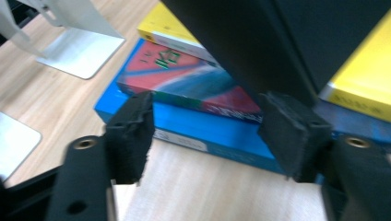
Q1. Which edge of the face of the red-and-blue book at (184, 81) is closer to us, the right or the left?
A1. the right edge

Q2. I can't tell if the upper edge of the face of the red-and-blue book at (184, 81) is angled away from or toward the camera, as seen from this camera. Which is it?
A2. away from the camera

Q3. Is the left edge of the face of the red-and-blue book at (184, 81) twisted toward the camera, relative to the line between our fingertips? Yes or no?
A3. no

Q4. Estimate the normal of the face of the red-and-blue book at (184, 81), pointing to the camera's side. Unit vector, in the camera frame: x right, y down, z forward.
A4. (-0.16, -0.51, -0.84)

